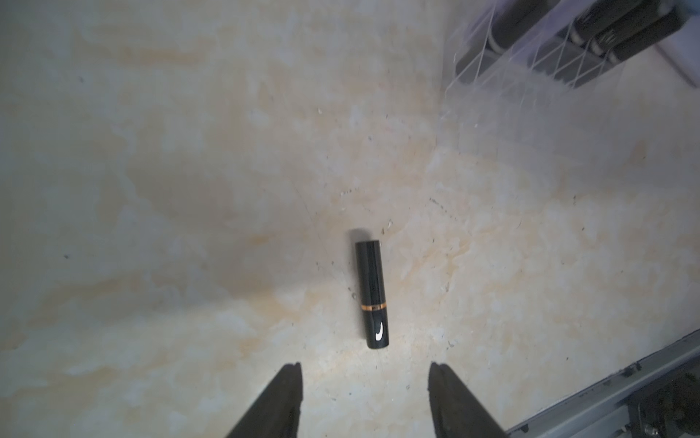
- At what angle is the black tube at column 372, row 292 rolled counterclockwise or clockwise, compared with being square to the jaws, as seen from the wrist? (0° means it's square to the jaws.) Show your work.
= Ends: upper column 366, row 241; lower column 378, row 348
Axis, lower to upper (right, down, forward): [-0.11, -0.99, 0.10]
Fingers: [0.03, -0.41, 0.91]
Result: CCW by 7°.
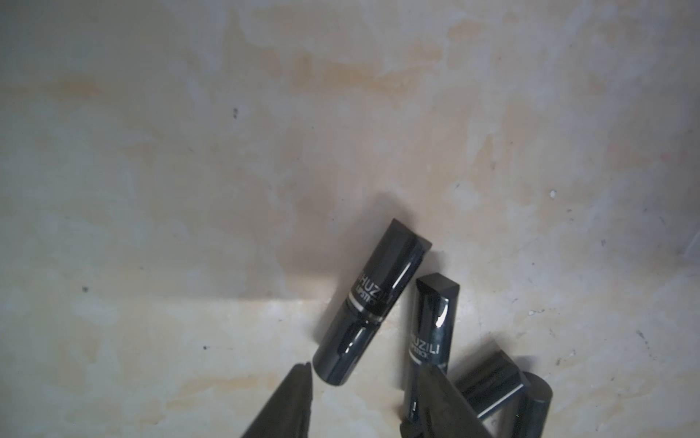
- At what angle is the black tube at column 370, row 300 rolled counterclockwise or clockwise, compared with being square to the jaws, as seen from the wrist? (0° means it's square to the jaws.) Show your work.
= Ends: upper column 413, row 230; lower column 323, row 380
Axis, lower to upper (right, down, forward): [0.50, -0.85, -0.15]
Fingers: [0.03, -0.41, 0.91]
Result: CW by 32°.
